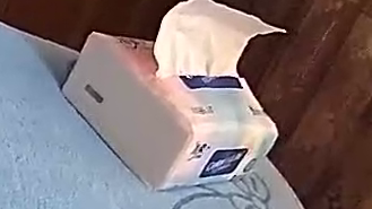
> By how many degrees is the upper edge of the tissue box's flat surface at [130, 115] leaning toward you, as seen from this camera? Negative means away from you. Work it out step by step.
Normal (right, down, forward): (-0.49, -0.04, -0.87)
Result: -2
